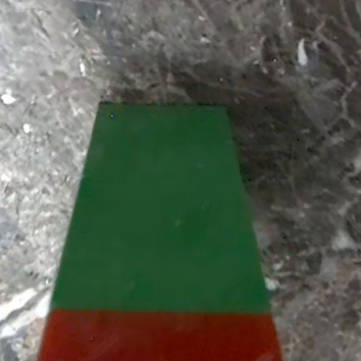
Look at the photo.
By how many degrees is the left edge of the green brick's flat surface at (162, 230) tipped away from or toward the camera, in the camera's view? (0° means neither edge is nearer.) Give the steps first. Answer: Normal (right, down, forward): [0.04, -0.90, -0.44]
Result: Toward by 3 degrees
